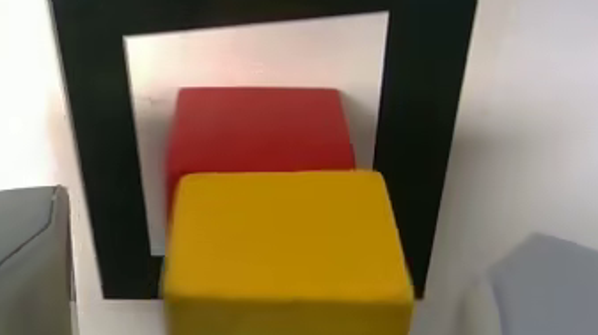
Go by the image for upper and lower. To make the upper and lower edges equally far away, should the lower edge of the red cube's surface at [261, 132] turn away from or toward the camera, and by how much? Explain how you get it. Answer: Normal (right, down, forward): (0.11, -0.85, -0.51)
Result: Turn it away from the camera by 62°.
